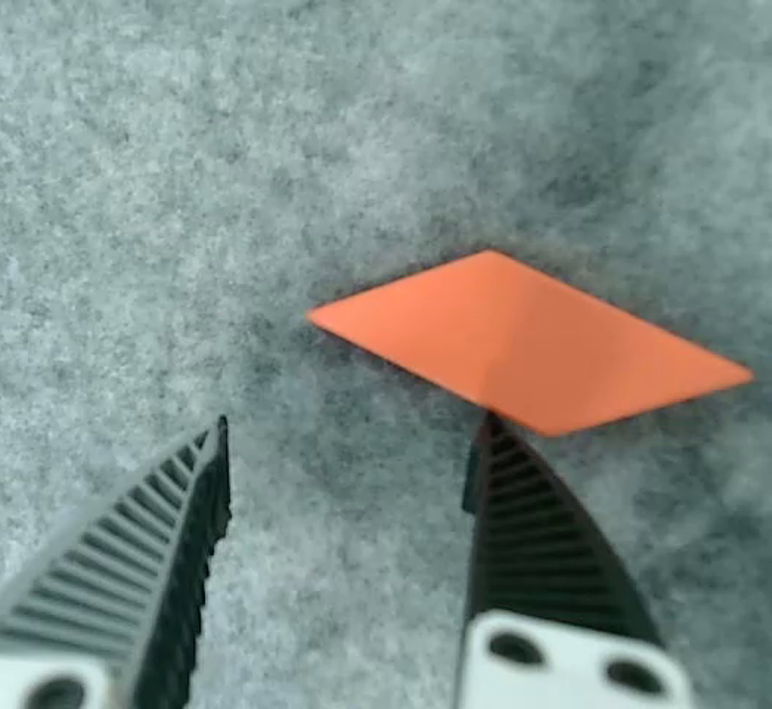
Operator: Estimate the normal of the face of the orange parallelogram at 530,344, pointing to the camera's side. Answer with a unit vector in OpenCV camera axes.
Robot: (-0.01, 0.05, -1.00)
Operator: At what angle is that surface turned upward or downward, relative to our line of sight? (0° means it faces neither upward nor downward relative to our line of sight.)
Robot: 2 deg down
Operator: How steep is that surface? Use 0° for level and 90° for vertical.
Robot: 4 deg
